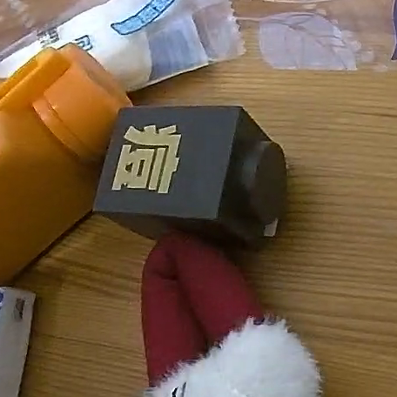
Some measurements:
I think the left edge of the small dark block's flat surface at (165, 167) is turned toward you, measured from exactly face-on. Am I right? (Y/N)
N
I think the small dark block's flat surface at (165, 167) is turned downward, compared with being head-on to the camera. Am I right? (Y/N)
N
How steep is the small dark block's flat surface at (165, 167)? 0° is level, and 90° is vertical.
3°.
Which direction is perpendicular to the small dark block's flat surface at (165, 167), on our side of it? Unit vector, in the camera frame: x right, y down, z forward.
(-0.38, -0.34, -0.86)
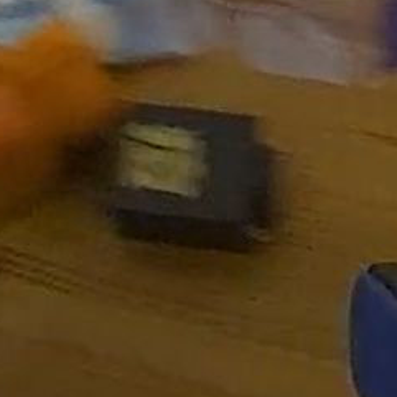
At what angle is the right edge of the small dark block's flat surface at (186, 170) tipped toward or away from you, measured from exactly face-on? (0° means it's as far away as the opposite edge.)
6° toward me.
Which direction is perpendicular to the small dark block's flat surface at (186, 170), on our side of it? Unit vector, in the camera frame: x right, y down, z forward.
(-0.08, -0.28, -0.95)
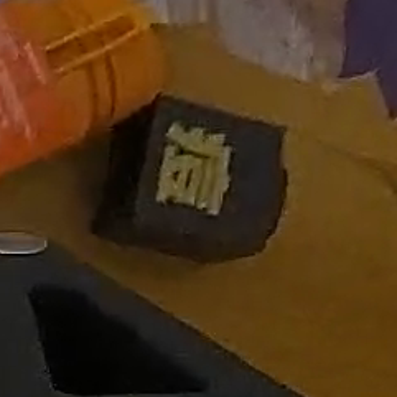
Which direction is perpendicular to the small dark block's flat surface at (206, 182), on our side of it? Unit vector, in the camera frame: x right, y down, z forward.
(0.42, -0.10, -0.90)
